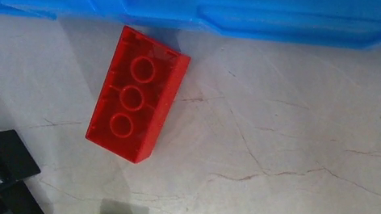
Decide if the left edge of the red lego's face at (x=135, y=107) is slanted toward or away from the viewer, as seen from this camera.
Away.

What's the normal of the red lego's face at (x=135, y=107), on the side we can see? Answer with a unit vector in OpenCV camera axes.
(-0.28, 0.01, -0.96)

